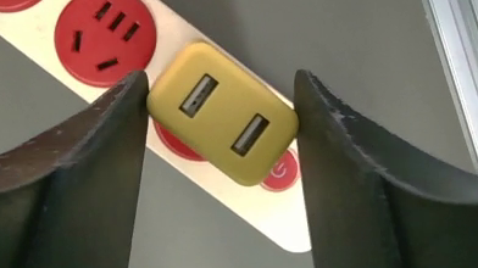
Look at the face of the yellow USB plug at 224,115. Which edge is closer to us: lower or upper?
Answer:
Upper.
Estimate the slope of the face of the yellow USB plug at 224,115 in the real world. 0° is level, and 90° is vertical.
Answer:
3 degrees.
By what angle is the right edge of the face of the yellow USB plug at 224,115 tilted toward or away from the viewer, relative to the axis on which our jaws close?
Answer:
2 degrees away.
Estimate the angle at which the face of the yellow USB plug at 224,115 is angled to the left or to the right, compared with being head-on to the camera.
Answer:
2 degrees right.
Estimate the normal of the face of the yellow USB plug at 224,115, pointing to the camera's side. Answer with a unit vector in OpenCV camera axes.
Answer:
(0.06, 0.18, -0.98)
